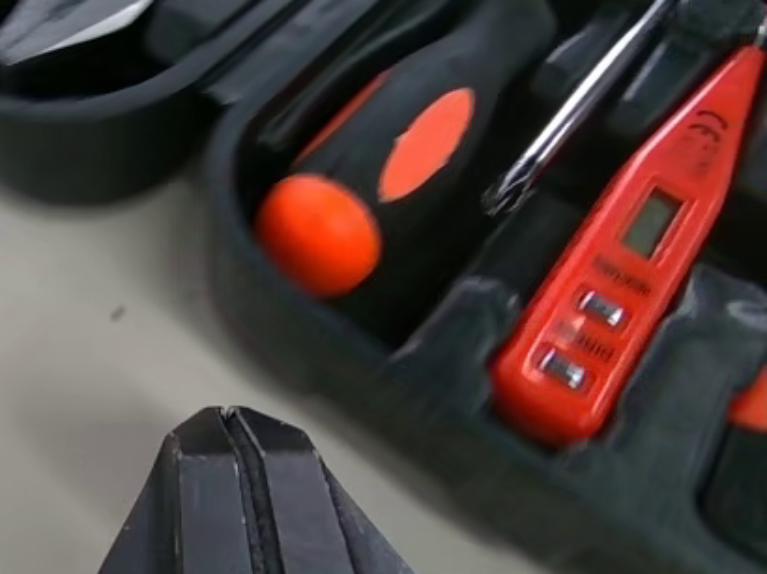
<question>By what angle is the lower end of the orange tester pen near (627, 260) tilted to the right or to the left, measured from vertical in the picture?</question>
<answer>30° left.</answer>
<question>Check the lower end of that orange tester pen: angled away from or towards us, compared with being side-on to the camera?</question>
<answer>Towards.</answer>
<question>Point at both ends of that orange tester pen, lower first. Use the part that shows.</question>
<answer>(527, 436) and (752, 46)</answer>
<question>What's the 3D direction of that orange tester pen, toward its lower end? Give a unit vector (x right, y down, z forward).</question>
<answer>[-0.46, 0.62, -0.63]</answer>
